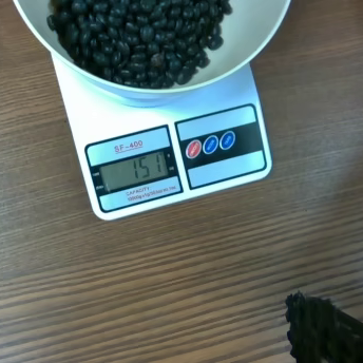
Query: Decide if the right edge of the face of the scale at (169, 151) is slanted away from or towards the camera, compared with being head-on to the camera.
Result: Away from the camera.
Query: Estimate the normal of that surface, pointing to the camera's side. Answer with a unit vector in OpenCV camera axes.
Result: x=0.23, y=0.07, z=-0.97
